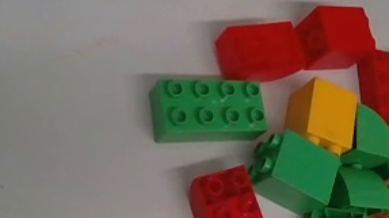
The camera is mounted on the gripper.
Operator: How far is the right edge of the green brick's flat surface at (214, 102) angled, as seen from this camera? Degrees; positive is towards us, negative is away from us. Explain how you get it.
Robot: Normal (right, down, forward): x=0.35, y=-0.37, z=-0.86
Result: -24
